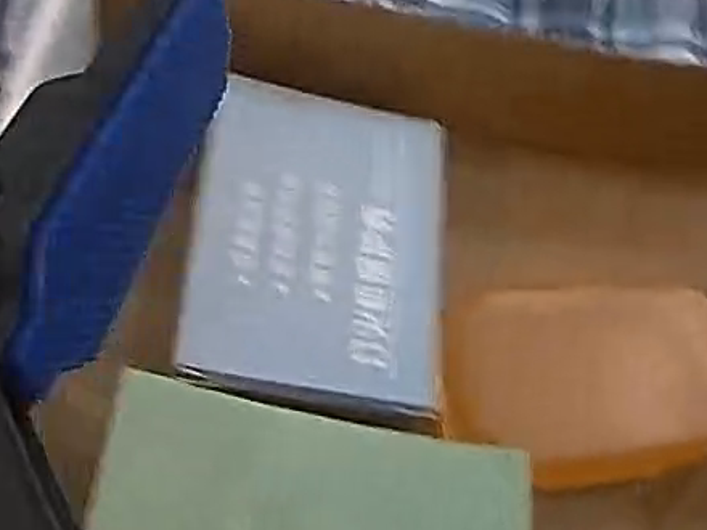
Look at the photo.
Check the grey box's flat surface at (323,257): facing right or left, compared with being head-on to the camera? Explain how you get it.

Normal (right, down, forward): x=0.25, y=-0.34, z=-0.91
Result: right

